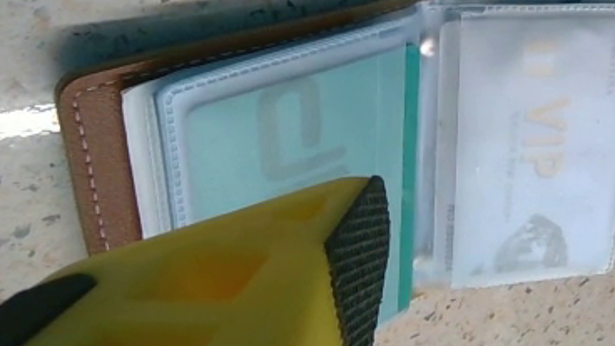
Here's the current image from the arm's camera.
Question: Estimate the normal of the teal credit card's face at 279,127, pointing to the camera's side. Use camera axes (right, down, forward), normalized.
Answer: (0.43, 0.54, -0.73)

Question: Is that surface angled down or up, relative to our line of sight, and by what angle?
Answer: 33° down.

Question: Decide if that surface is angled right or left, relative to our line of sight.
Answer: Right.

